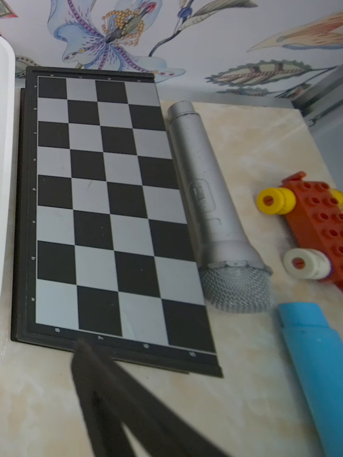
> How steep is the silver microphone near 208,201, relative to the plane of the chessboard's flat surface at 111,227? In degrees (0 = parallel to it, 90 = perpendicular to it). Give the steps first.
Ends: upper 178,102; lower 243,312
Axis, lower to upper (right, down, forward): (-0.14, -0.88, 0.45)
Other normal: (0.53, -0.38, -0.76)
Result: 5°
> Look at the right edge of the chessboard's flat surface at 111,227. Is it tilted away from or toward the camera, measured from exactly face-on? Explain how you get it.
Normal (right, down, forward): (0.53, -0.38, -0.76)
Result: away from the camera
